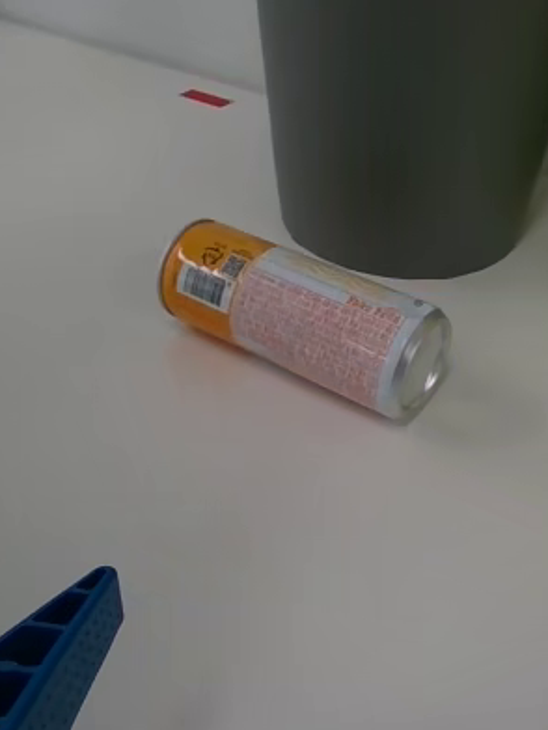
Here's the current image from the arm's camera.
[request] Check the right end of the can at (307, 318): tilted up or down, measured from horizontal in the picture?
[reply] down
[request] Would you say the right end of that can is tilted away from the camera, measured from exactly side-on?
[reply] no
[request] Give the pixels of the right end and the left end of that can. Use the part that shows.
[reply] (441, 382) and (166, 252)
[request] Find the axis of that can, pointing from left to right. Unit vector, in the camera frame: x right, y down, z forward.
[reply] (0.78, 0.41, -0.47)
